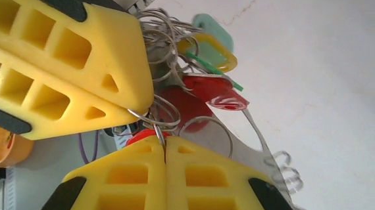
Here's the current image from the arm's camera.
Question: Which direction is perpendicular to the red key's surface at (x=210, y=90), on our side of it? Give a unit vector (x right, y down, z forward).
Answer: x=0.32, y=0.52, z=-0.79

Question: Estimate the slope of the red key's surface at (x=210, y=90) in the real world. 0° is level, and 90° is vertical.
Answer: 67 degrees

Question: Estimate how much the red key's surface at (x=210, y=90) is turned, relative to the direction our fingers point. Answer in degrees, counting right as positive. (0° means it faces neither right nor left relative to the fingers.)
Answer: 15

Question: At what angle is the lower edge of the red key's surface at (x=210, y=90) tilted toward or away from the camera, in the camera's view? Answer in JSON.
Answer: {"direction": "away", "degrees": 31}

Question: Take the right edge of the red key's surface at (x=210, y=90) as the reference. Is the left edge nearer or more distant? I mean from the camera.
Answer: nearer

